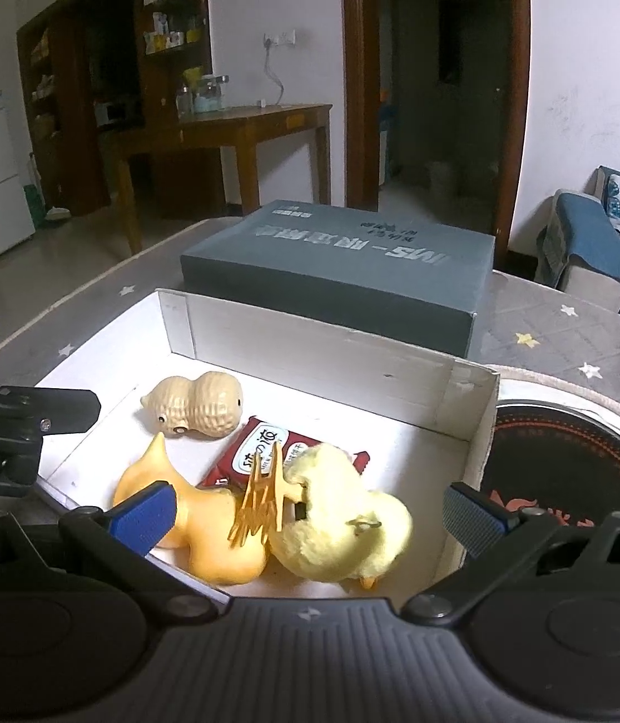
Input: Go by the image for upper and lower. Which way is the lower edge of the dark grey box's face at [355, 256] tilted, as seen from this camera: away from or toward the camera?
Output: toward the camera
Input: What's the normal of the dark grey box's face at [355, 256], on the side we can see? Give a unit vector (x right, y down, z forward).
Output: (-0.04, -0.79, -0.61)
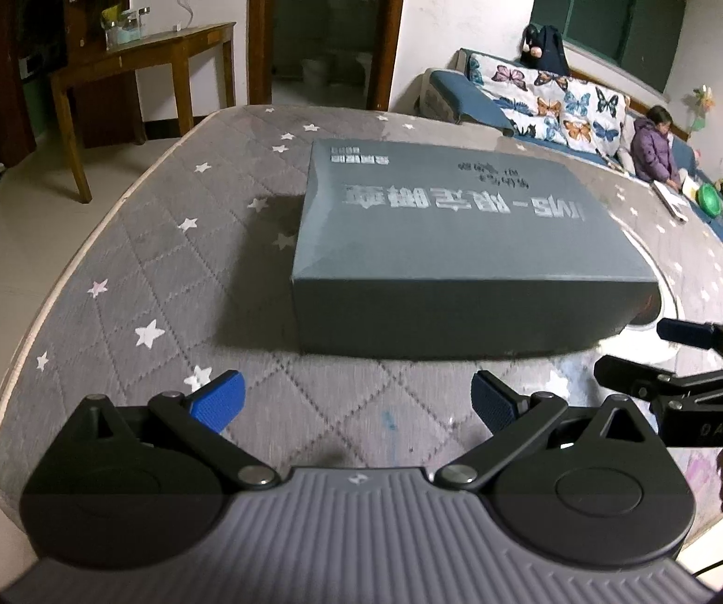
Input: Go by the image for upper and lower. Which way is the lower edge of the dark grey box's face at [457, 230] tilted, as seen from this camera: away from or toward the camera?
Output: toward the camera
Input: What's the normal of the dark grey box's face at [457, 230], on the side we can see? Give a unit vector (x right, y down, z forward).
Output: (0.05, -0.65, -0.76)
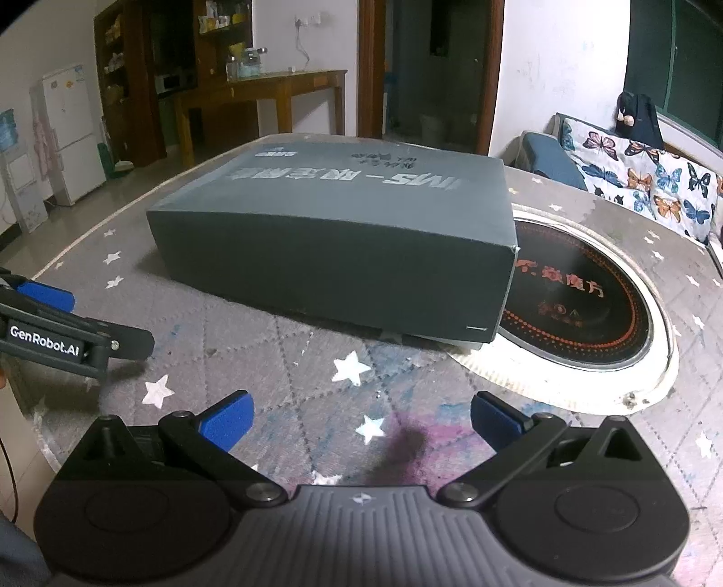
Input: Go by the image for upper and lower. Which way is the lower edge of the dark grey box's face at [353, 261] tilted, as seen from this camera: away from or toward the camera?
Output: away from the camera
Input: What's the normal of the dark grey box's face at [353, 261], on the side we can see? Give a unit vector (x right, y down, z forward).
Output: (-0.32, 0.52, -0.79)
